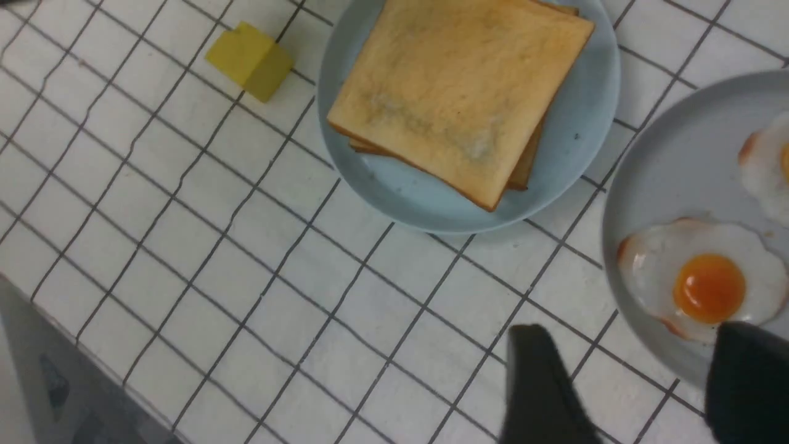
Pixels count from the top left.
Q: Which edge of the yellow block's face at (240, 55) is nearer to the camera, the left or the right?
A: right
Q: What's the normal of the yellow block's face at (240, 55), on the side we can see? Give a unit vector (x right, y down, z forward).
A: (-0.22, -0.12, -0.97)
